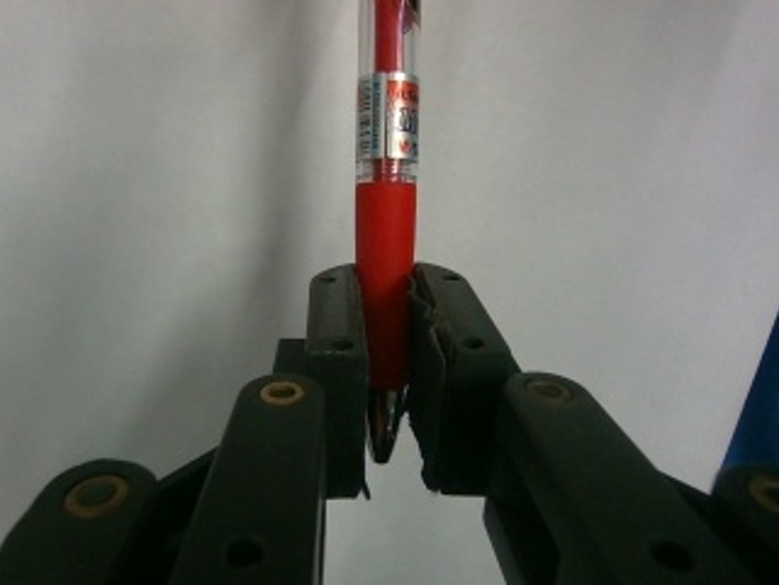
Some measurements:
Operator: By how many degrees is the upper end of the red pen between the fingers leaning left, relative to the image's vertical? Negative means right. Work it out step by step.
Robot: Ends: upper (x=388, y=0); lower (x=384, y=462)
Result: 0
